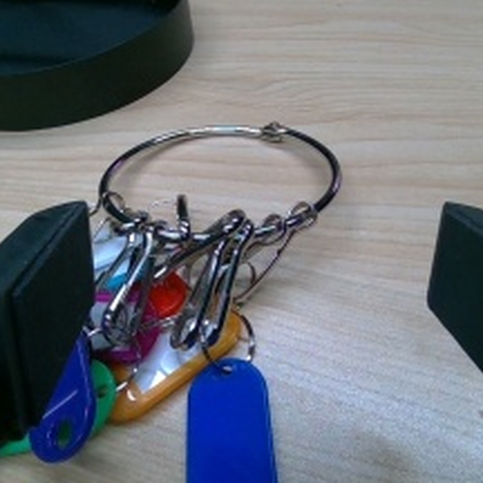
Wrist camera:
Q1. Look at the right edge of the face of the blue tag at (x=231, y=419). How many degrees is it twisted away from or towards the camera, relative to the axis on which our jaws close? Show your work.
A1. Normal (right, down, forward): (-0.14, -0.65, -0.75)
Line between the fingertips: (1.00, 0.00, 0.05)
Result: 10 deg towards

